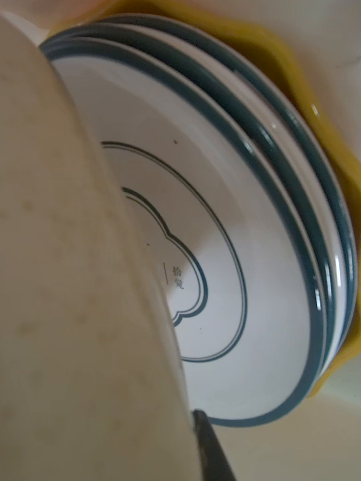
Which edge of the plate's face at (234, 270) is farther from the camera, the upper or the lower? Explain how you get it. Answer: Normal (right, down, forward): x=-0.64, y=0.50, z=-0.59
Result: lower
